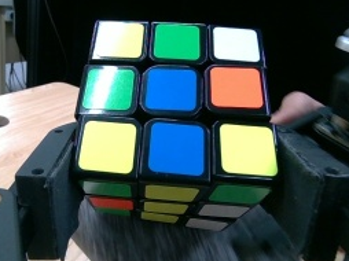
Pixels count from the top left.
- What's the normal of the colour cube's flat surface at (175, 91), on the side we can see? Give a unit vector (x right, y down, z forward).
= x=0.03, y=-0.45, z=-0.89
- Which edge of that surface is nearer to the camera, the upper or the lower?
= lower
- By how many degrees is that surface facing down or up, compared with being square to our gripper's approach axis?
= up by 43 degrees
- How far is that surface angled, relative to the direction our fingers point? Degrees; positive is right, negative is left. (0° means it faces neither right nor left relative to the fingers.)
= -6
